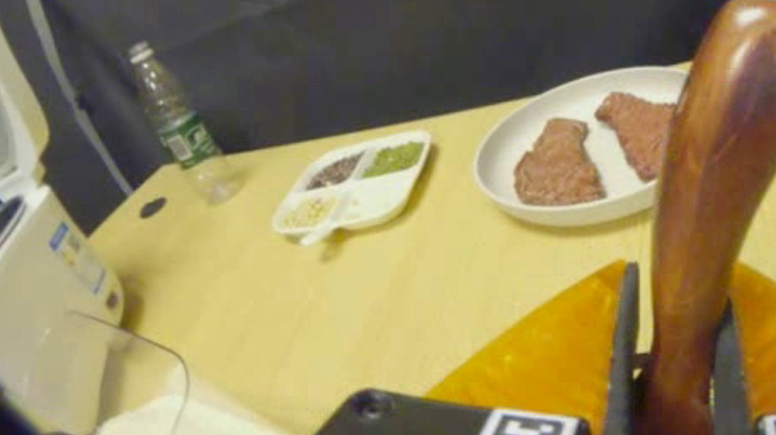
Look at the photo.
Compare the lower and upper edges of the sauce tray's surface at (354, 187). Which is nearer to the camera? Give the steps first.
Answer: Normal (right, down, forward): x=-0.46, y=-0.75, z=-0.48
Result: Lower.
